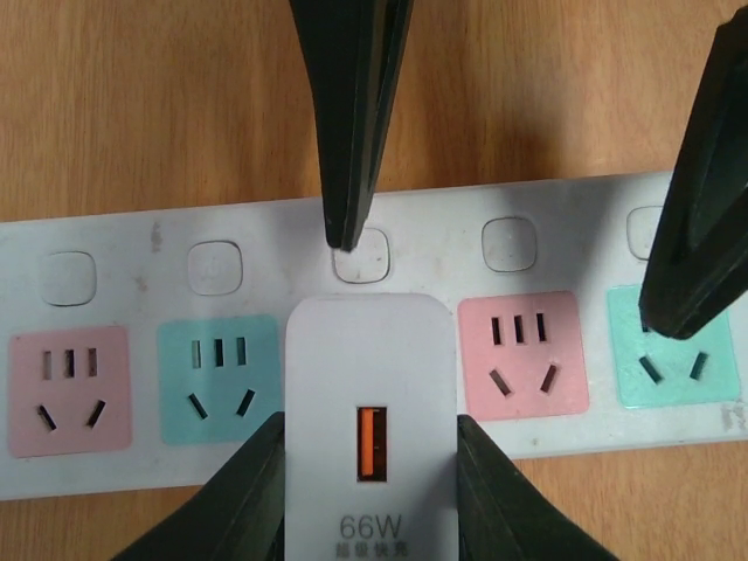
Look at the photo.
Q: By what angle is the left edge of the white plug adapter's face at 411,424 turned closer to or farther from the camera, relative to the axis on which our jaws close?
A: closer to the camera by 2 deg
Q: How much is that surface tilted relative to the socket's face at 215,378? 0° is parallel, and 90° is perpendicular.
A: 1 deg
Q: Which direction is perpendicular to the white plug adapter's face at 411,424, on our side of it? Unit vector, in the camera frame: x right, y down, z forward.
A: [0.03, -0.08, -1.00]
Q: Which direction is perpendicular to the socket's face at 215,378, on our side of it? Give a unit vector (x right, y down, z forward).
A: [0.01, -0.07, -1.00]
